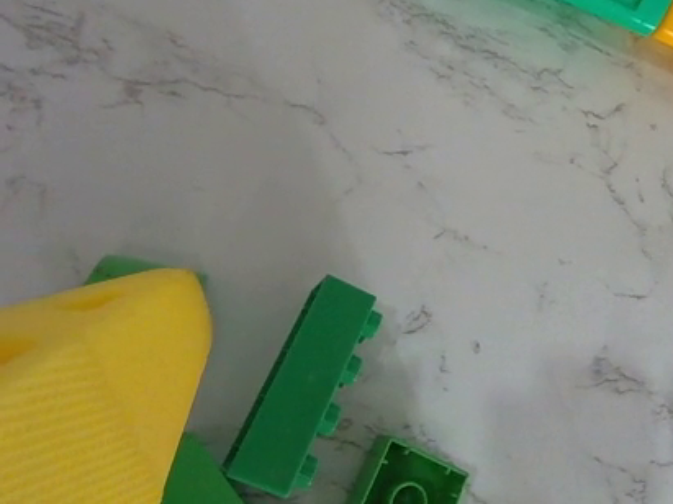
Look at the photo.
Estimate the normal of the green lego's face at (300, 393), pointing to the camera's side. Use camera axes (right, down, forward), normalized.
x=0.16, y=-0.21, z=-0.96
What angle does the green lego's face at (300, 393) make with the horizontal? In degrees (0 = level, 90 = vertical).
1°
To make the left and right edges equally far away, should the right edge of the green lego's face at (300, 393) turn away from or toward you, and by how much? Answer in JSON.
{"turn": "toward", "degrees": 7}
